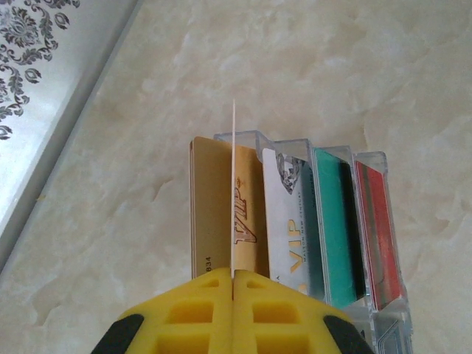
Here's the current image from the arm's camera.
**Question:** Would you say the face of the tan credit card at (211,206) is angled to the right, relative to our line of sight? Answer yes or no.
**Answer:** yes

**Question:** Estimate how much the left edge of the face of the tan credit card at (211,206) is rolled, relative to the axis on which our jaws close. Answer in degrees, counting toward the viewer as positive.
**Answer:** 34

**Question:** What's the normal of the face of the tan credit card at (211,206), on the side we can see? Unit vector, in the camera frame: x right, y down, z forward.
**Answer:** [0.57, -0.19, -0.80]

